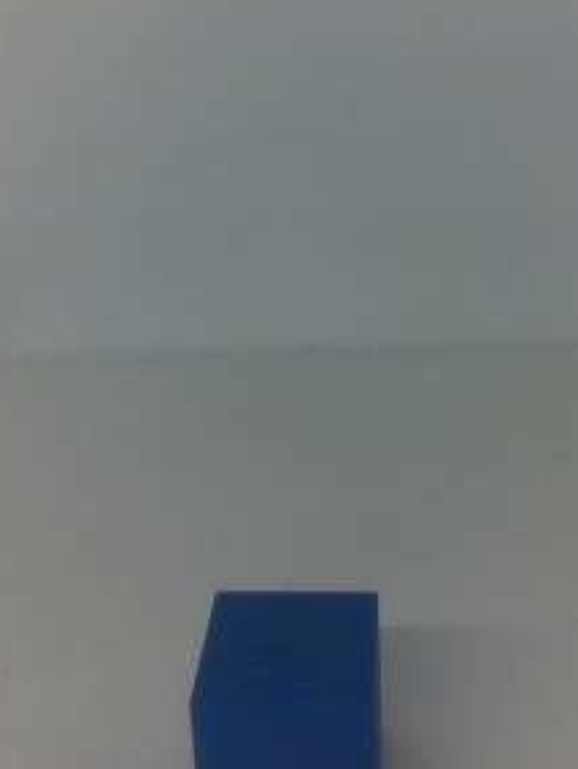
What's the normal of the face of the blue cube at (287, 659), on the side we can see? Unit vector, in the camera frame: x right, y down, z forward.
(-0.06, -0.83, -0.55)
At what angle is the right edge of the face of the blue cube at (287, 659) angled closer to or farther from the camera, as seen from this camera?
5 deg closer to the camera
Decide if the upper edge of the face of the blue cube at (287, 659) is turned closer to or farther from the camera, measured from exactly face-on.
farther from the camera
